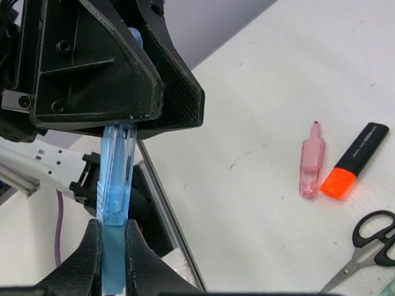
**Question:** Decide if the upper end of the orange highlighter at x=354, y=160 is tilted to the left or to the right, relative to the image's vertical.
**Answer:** To the right.

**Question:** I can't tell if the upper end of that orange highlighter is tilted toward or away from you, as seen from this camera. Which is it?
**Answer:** Away from me.

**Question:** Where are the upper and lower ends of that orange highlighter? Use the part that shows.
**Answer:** x=380, y=123 and x=329, y=195

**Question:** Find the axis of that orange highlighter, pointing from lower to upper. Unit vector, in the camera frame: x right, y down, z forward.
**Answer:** x=0.58, y=-0.79, z=0.22

